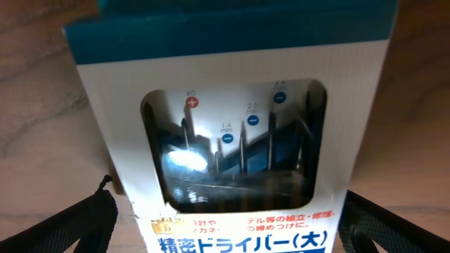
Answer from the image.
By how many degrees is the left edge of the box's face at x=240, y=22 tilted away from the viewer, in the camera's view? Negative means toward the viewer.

-4

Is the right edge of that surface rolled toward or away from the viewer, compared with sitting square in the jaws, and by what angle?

0°

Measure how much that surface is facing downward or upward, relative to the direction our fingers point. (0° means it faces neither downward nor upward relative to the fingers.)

downward by 3°

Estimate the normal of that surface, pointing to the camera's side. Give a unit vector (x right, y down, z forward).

[0.01, 0.47, -0.88]

